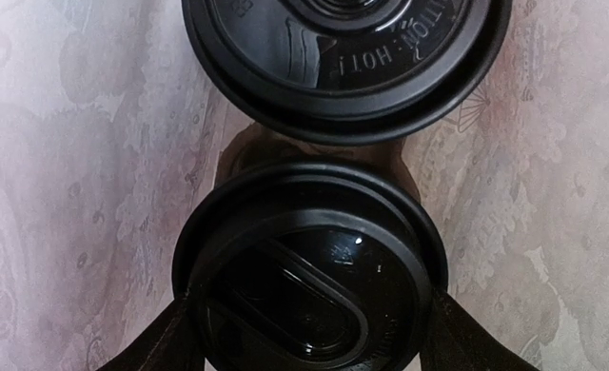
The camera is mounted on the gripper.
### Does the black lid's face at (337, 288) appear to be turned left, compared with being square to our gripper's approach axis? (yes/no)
Yes

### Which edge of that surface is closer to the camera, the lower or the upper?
The upper edge

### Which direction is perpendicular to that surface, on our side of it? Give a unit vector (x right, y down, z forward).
(-0.15, 0.25, -0.96)

